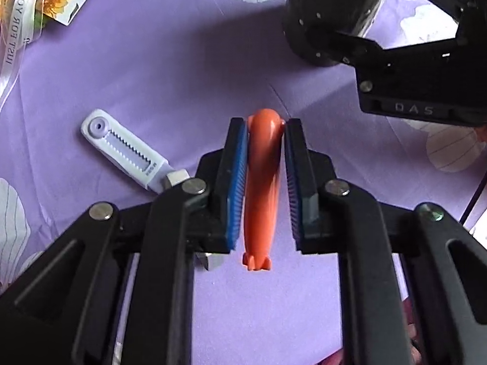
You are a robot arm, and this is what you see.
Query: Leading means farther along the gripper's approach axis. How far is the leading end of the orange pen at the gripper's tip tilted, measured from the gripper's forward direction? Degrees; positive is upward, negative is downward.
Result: 64
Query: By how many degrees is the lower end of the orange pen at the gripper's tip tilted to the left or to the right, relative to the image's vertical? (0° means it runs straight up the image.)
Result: left by 4 degrees
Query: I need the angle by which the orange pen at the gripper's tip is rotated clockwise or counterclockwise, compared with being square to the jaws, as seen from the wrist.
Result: CW by 4 degrees
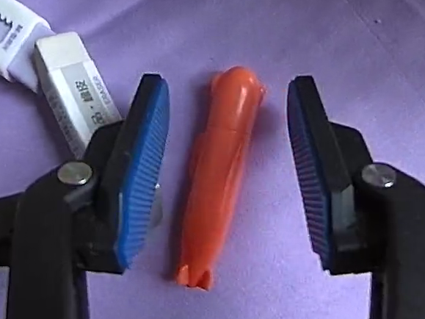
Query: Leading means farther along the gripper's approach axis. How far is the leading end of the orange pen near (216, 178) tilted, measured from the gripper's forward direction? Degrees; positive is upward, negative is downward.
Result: 50
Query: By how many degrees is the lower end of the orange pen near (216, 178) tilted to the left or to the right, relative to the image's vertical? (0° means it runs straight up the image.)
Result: left by 14 degrees
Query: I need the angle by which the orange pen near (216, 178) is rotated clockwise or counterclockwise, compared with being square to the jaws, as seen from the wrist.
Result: CW by 17 degrees
